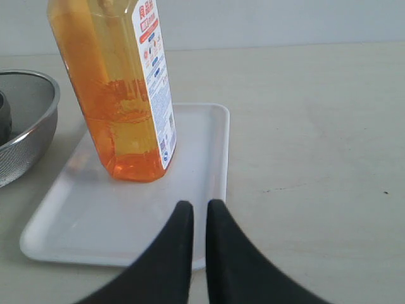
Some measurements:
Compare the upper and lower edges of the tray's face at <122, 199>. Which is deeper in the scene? upper
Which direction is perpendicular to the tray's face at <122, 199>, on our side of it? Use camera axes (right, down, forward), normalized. [-0.06, -0.75, -0.66]
